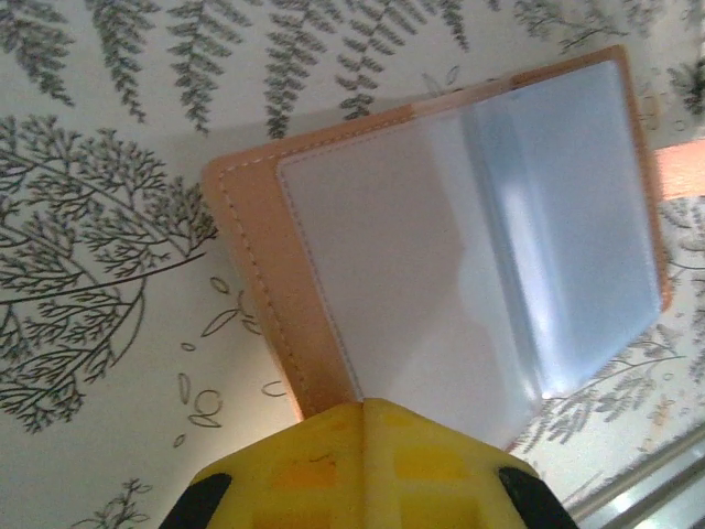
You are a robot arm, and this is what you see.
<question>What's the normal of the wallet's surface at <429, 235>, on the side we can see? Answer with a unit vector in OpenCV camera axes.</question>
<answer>x=0.42, y=0.03, z=-0.90</answer>
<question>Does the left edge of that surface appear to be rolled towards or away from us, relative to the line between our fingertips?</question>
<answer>Towards</answer>
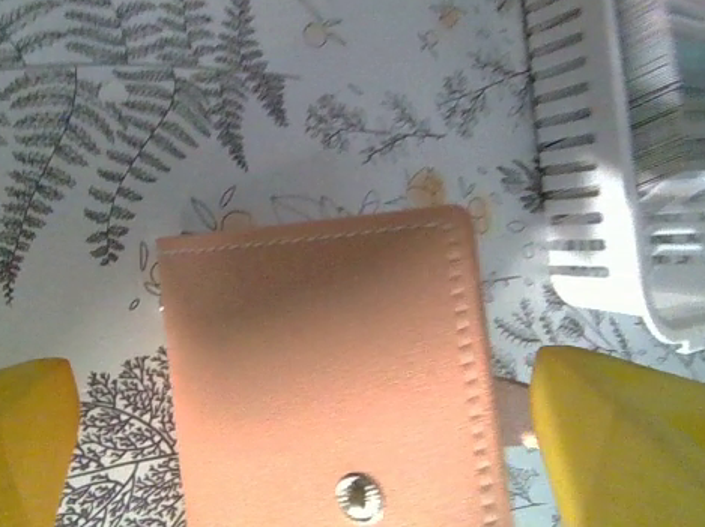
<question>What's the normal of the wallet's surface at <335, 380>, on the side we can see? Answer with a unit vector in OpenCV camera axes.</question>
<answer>x=-0.11, y=0.14, z=-0.98</answer>
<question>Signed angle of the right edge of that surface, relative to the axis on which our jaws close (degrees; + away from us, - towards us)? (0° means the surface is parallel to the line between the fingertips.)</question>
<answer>-12</answer>
